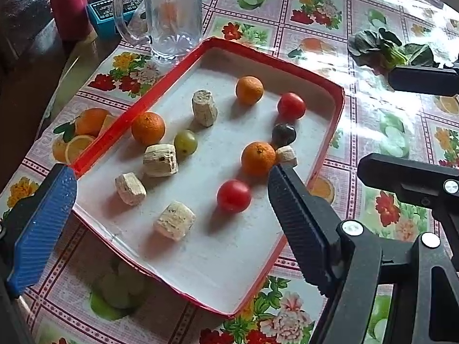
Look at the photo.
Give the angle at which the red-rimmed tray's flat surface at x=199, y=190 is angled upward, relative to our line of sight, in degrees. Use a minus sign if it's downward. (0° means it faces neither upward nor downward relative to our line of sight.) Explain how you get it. Normal (right, down, forward): [0.10, -0.50, -0.86]
Result: 27
